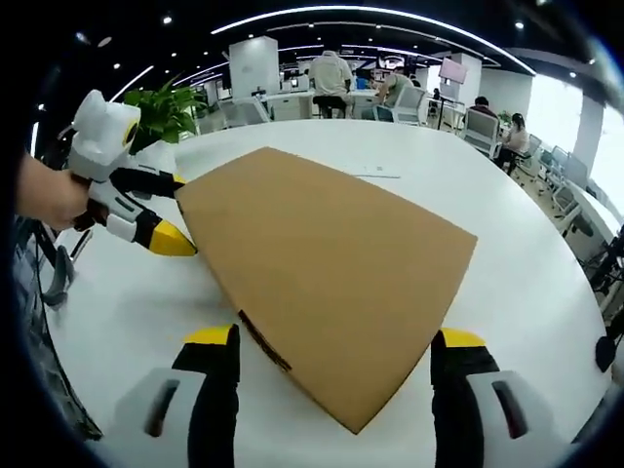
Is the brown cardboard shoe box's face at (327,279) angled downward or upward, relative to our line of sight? Upward
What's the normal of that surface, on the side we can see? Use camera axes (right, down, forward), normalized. (-0.08, -0.74, -0.67)
